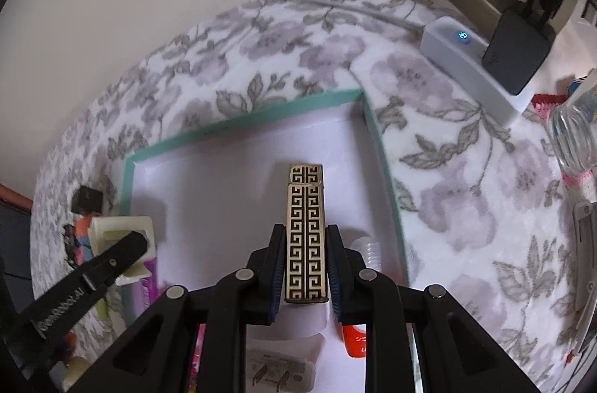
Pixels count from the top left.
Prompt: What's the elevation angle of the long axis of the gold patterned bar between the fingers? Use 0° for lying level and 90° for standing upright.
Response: 15°

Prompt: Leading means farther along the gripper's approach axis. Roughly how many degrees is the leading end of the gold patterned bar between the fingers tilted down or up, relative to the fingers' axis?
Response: Up by 41°

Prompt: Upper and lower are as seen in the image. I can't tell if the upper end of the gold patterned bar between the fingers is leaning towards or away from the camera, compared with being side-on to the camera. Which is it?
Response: Away

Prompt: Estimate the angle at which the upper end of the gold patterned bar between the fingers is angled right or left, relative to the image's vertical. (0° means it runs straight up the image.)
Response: 0°

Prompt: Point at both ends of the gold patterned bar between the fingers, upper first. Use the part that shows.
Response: x=305, y=164 and x=305, y=303

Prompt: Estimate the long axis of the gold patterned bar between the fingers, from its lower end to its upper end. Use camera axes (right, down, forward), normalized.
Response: x=0.01, y=-0.88, z=0.47

